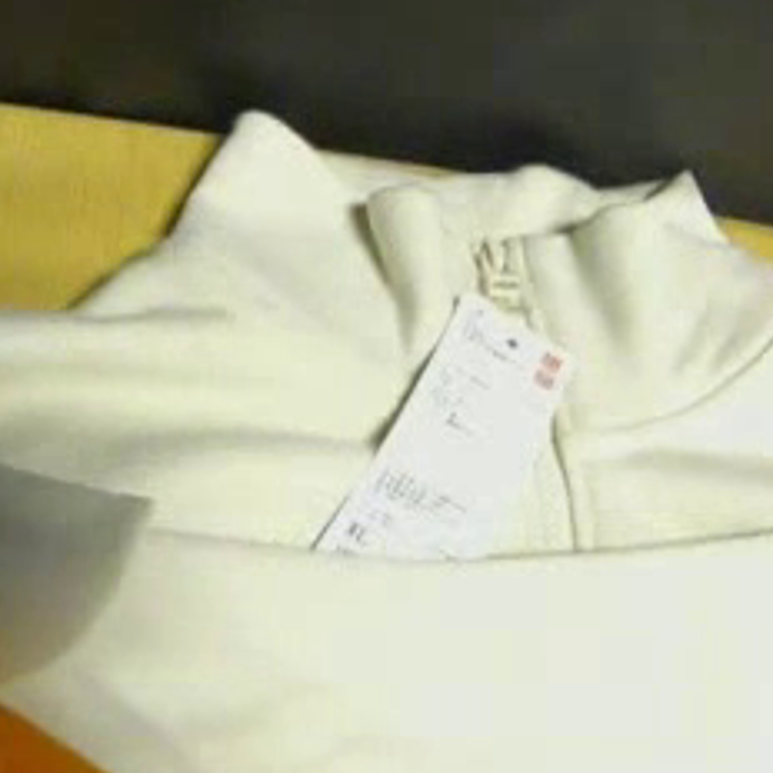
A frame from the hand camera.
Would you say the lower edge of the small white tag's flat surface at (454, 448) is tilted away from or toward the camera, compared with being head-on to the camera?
toward
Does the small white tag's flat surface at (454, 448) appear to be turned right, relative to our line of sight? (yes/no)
yes
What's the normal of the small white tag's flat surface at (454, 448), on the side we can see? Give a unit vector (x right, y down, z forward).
(0.33, -0.48, -0.81)
